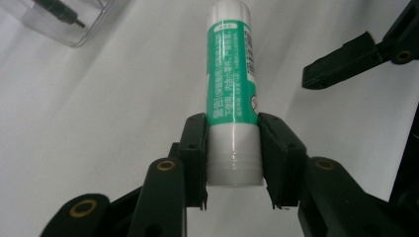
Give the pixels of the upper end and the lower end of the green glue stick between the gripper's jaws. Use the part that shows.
(226, 0) and (237, 186)

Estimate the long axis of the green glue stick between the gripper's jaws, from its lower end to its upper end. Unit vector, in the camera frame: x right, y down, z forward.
x=-0.03, y=-0.96, z=0.28

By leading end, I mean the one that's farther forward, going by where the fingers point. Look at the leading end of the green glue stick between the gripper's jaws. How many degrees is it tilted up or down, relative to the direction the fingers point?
Up by 56°

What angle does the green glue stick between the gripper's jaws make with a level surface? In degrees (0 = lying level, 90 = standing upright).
3°

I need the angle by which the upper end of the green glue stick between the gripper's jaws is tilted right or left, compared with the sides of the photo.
Left by 4°

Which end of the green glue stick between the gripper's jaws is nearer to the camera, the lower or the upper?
Lower

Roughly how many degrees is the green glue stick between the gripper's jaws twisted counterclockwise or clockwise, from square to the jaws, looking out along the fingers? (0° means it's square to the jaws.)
Counterclockwise by 2°

